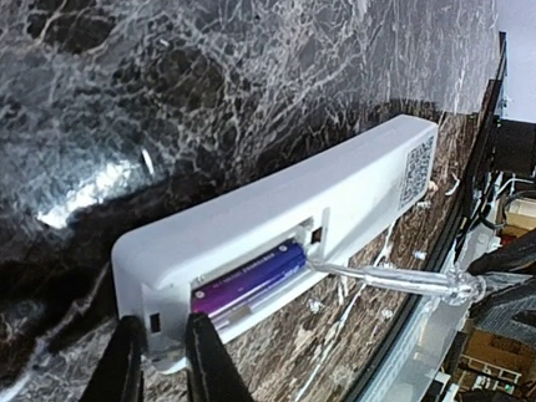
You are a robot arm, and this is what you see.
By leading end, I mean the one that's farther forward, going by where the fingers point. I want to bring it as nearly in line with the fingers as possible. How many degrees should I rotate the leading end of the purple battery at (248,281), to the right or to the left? Turn it 59° left
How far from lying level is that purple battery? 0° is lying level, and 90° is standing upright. 6°
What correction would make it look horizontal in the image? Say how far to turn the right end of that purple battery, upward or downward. Turn it 27° down
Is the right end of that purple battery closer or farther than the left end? Farther
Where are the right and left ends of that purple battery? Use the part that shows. (303,251) and (191,309)
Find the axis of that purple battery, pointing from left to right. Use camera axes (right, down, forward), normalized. (0.70, -0.29, 0.65)
